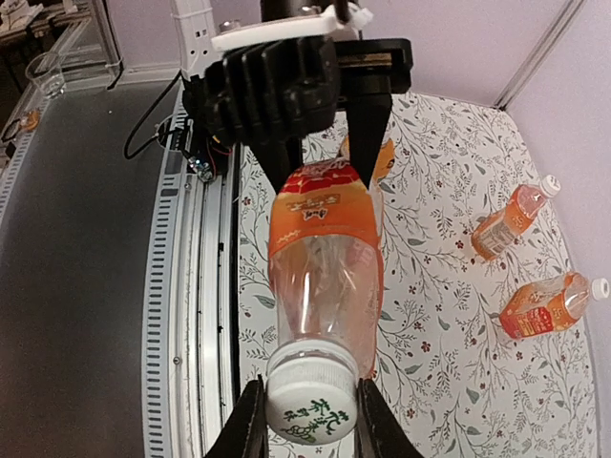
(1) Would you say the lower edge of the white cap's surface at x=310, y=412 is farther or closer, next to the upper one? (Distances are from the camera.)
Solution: Farther
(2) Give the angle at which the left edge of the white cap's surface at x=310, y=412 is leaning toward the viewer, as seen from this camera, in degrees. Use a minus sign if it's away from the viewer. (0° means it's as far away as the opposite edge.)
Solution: -4
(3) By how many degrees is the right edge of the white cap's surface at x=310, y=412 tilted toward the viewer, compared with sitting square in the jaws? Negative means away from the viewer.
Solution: 4
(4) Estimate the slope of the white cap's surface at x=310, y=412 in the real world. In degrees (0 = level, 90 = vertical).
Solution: 35 degrees
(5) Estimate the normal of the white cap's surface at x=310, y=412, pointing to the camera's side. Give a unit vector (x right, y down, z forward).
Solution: [-0.07, 0.14, -0.99]
